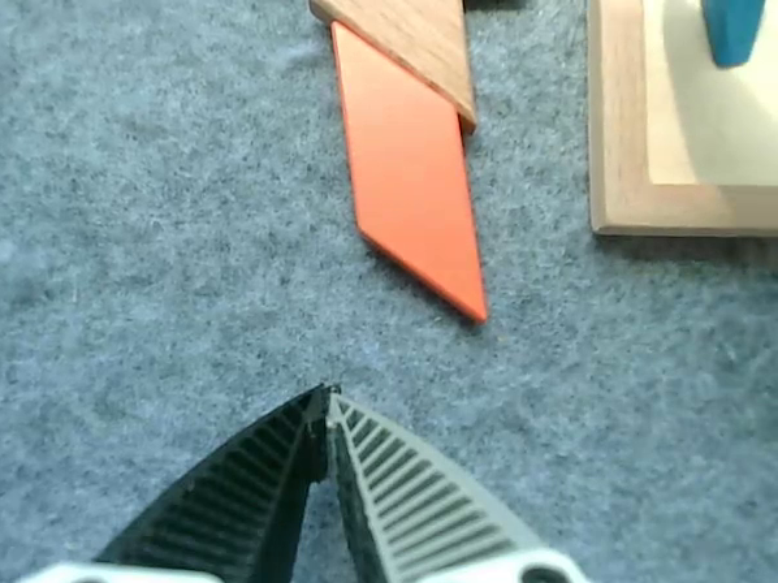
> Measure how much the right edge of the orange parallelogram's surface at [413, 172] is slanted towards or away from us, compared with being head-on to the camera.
4° away from us
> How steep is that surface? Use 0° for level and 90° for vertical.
1°
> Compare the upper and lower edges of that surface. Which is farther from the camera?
the upper edge
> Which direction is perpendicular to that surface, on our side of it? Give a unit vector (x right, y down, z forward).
(0.03, -0.11, -0.99)
